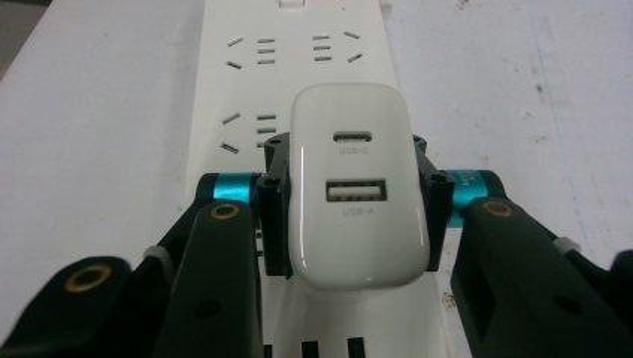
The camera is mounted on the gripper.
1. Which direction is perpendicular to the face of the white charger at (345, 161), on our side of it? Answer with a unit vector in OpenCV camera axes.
(-0.01, -0.35, -0.94)
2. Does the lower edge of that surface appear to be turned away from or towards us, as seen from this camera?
Towards us.
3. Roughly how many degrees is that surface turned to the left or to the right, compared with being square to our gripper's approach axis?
1 deg to the left.
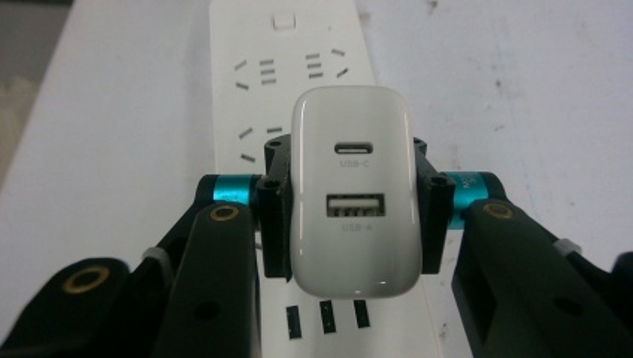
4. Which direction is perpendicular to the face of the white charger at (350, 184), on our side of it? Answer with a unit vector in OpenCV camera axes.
(-0.06, -0.21, -0.98)
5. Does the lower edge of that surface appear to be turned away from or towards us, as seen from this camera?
Towards us.
